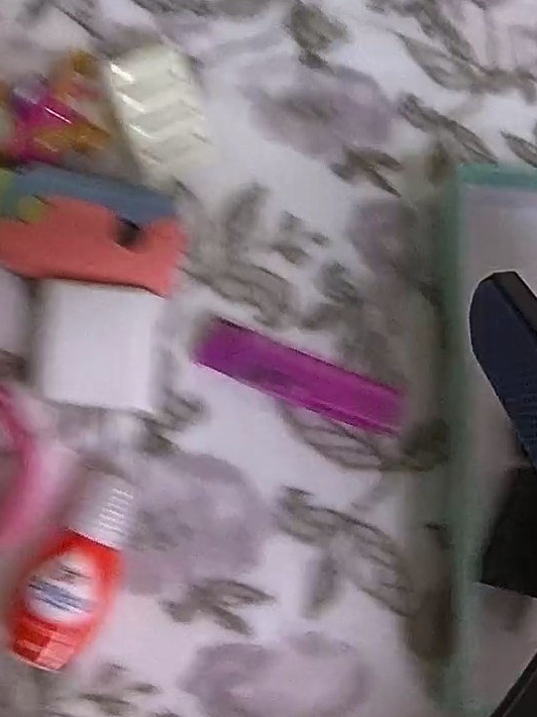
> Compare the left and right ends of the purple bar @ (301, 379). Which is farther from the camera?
The right end.
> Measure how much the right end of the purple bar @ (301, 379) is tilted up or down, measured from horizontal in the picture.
23 deg down.
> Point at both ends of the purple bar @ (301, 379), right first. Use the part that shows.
(404, 421) and (200, 333)
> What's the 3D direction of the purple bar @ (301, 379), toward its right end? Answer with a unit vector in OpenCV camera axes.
x=0.90, y=0.42, z=0.12
